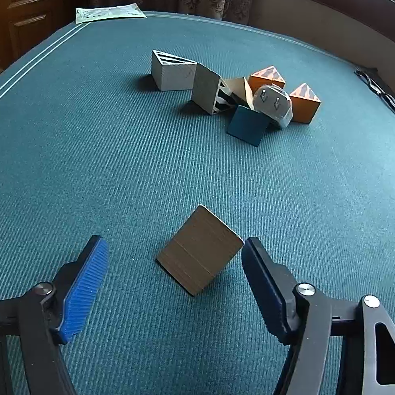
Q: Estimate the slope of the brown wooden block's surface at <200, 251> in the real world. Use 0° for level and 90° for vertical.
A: 45°
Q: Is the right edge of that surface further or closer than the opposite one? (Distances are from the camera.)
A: closer
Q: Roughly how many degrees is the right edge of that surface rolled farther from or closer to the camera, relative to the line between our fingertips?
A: 26° closer
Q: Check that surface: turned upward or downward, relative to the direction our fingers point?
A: up
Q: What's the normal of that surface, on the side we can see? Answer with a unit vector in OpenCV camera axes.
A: x=-0.33, y=0.00, z=-0.94
